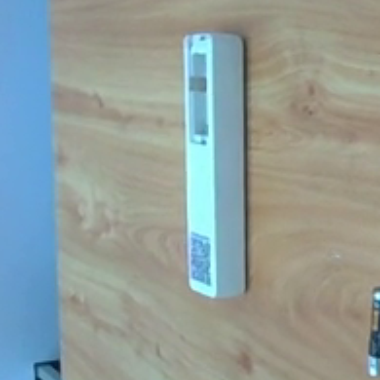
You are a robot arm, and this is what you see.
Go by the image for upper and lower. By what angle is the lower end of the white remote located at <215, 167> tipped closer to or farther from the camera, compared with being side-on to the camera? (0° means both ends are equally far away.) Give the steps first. Ends: lower <218, 297>; upper <212, 33>
Axis, upper to lower (right, down, forward): [0.02, 1.00, 0.07]
Result: Farther by 3 degrees.
